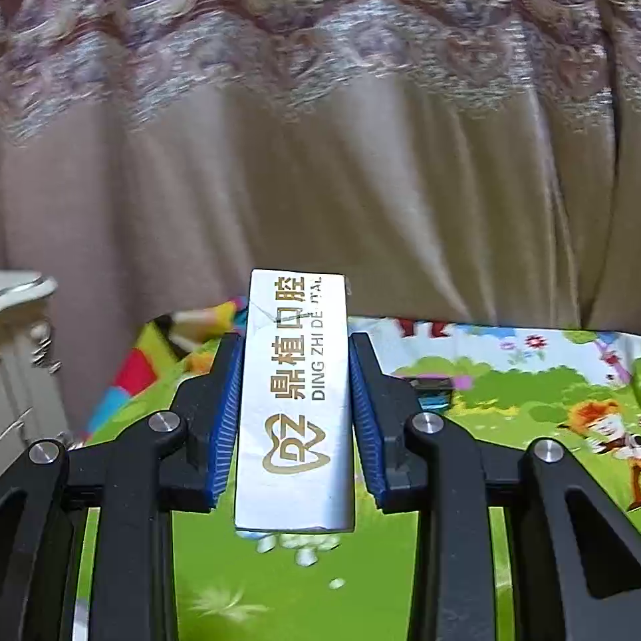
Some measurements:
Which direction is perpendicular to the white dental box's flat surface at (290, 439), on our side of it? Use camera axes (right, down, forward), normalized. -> [0.10, -0.44, -0.89]
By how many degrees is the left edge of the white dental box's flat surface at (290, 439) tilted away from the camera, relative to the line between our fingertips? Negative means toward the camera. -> -1
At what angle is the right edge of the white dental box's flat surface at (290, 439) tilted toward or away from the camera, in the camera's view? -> 2° away from the camera
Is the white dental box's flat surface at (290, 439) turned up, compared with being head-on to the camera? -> yes
